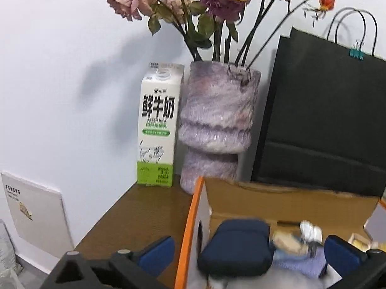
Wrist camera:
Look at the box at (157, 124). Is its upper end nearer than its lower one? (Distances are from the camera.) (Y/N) Y
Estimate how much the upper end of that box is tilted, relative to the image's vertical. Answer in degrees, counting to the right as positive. 5
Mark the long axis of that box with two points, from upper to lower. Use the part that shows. (165, 62) and (154, 186)
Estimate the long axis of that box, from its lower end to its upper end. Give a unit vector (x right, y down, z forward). (0.10, -0.96, -0.26)
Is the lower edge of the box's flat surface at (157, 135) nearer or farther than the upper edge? Farther
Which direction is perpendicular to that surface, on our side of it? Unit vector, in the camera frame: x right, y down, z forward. (-0.04, 0.27, -0.96)
